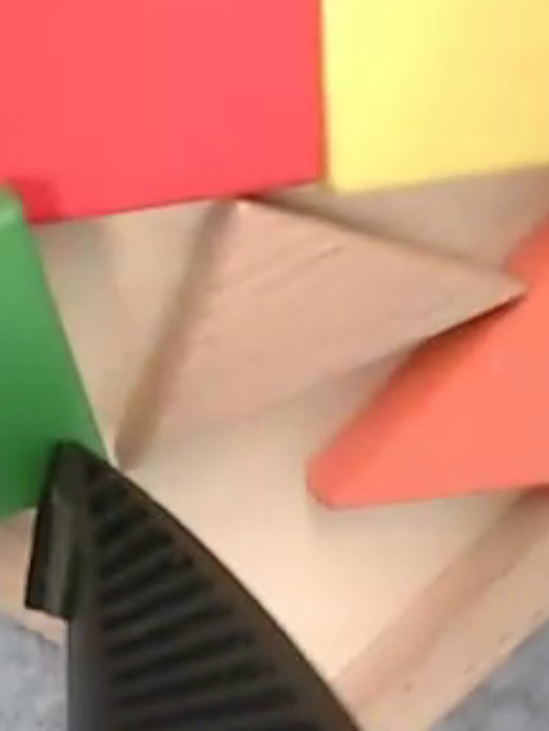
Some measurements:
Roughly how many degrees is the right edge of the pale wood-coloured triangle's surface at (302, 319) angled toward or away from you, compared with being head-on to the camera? 14° away
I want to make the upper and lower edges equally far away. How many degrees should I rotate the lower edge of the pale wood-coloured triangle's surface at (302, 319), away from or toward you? Turn it 23° toward me
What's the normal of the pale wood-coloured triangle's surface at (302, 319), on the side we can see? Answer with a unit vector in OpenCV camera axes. [0.21, 0.41, -0.89]
